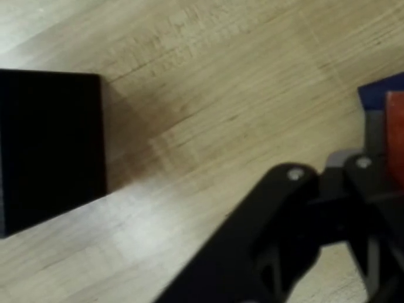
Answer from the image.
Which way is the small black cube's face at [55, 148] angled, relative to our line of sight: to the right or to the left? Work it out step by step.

Normal (right, down, forward): (0.94, -0.05, -0.34)
Result: right

